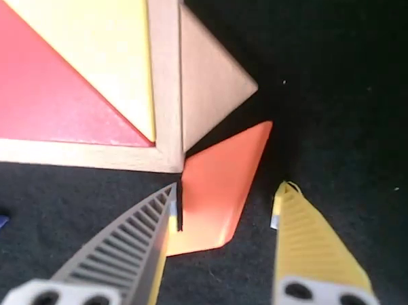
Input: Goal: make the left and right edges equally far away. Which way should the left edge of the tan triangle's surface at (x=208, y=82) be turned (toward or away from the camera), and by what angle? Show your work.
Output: Normal (right, down, forward): x=-0.09, y=0.42, z=-0.90
Result: Turn it toward the camera by 5°.
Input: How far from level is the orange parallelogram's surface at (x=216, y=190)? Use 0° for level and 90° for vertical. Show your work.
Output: Normal (right, down, forward): x=-0.18, y=0.37, z=-0.91
Up: x=-0.13, y=0.40, z=-0.91
Result: 3°.
